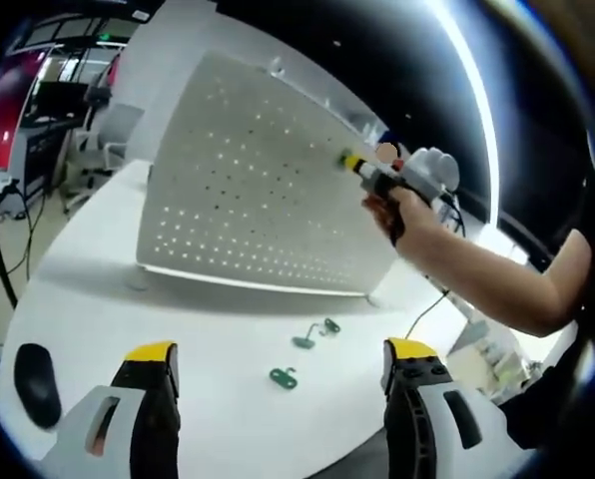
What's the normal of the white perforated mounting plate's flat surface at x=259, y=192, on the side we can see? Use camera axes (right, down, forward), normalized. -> x=0.43, y=0.53, z=-0.73
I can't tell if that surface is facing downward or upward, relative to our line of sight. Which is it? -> Downward.
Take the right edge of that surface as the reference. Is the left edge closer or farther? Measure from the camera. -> Closer.
